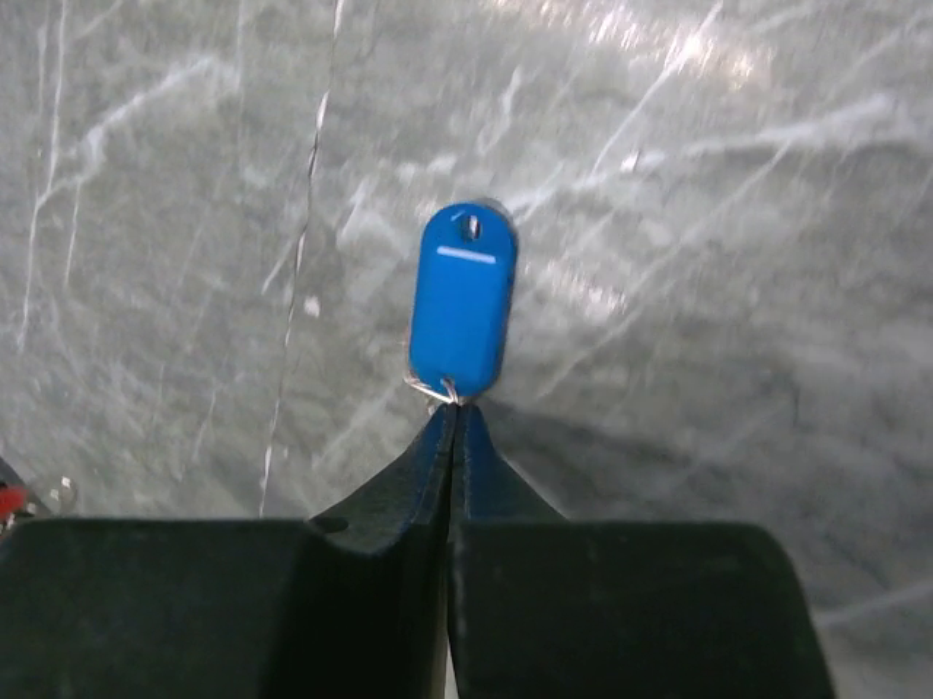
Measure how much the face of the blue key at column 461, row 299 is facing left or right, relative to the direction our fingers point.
left by 28 degrees
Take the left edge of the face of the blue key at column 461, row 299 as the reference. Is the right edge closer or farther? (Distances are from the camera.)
closer
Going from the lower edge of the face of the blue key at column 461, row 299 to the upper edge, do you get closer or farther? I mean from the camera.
closer
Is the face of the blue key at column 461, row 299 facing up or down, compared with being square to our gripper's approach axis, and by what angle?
up by 33 degrees
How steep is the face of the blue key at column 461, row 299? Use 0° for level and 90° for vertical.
7 degrees
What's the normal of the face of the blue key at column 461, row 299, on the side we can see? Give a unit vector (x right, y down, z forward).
x=-0.43, y=0.28, z=-0.86
